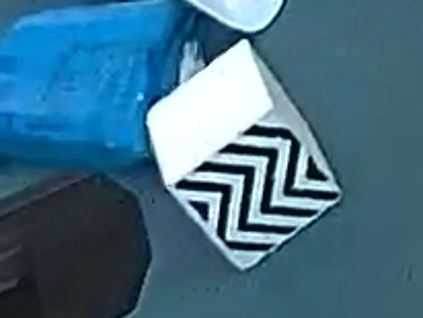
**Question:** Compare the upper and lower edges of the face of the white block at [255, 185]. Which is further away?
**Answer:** Lower

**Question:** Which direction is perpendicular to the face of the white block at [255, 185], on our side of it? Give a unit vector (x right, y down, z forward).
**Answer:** x=0.20, y=0.52, z=-0.83

